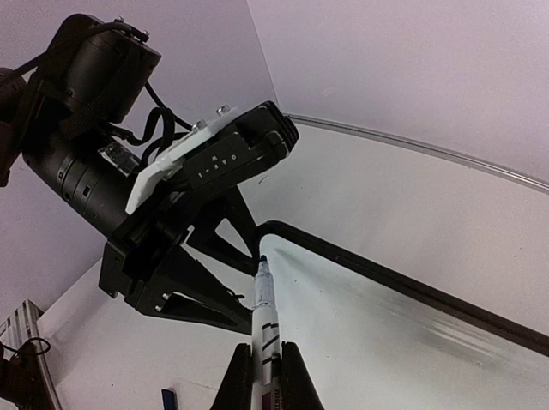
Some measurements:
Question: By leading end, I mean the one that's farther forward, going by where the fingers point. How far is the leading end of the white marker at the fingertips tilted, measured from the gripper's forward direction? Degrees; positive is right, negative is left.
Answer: -1

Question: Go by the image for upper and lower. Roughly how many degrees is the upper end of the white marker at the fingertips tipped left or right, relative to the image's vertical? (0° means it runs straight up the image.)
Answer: 1 deg left

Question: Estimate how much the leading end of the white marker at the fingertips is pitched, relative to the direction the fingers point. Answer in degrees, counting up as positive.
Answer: -1

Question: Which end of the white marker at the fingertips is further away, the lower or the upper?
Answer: upper

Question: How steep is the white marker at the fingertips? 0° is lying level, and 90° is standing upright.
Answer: 17 deg

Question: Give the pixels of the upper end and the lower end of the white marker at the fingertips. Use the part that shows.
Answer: (x=264, y=256) and (x=268, y=409)

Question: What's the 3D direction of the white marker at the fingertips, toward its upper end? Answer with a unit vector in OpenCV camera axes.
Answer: (-0.04, -0.43, 0.90)

